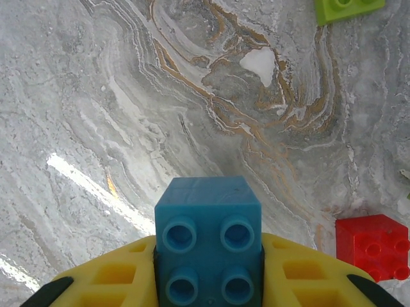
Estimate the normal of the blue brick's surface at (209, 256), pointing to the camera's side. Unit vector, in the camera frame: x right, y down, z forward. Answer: x=-0.01, y=0.05, z=-1.00
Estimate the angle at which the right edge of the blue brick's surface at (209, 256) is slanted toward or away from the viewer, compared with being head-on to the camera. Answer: 0°.
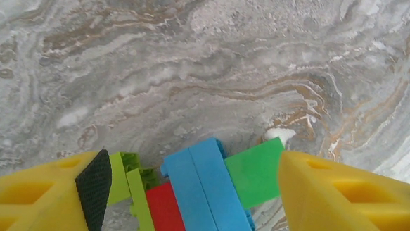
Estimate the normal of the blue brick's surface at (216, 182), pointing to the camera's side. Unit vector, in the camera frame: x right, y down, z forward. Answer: x=-0.19, y=-0.15, z=-0.97
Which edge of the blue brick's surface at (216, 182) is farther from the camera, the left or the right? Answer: The left edge.
